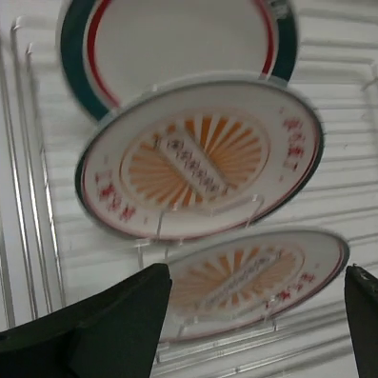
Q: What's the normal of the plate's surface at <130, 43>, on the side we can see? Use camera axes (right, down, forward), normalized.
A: [0.21, 0.78, -0.59]
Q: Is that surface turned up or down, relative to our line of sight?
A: down
